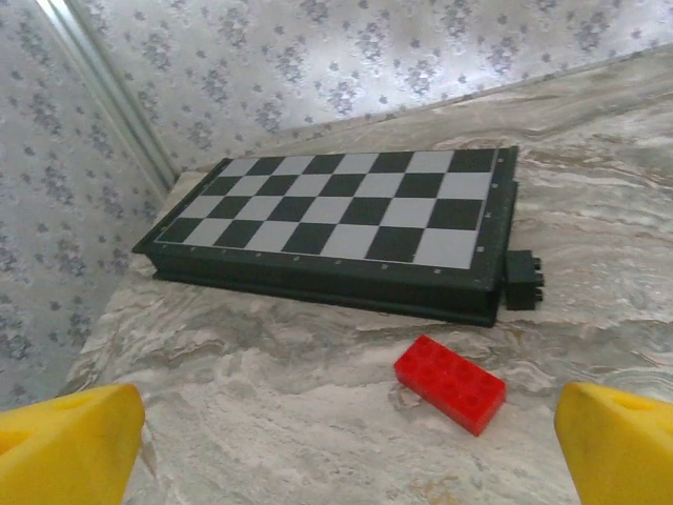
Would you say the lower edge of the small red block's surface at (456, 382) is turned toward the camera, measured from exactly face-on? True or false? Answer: True.
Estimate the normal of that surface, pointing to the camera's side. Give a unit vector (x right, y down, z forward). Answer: [-0.21, -0.69, -0.69]
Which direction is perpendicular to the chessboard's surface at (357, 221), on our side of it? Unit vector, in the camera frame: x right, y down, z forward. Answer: [-0.27, -0.72, -0.63]
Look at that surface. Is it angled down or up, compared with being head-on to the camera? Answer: Up.
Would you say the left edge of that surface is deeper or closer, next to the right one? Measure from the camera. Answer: Deeper.
